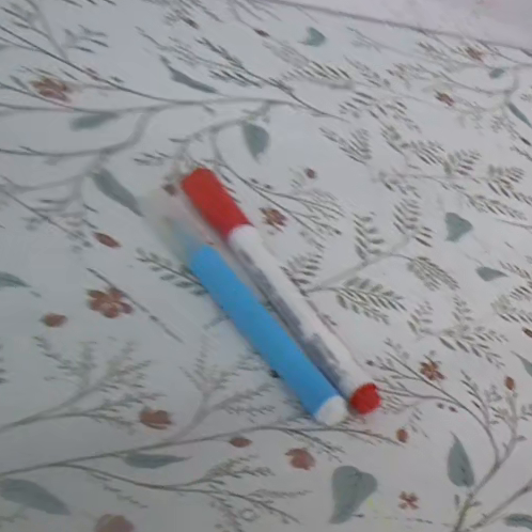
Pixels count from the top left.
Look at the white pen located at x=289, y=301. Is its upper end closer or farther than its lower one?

Farther.

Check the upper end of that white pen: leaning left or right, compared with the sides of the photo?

Left.

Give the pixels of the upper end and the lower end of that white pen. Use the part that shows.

x=191, y=172 and x=373, y=410

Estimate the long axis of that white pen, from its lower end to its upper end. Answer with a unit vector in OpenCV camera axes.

x=-0.46, y=-0.63, z=0.62

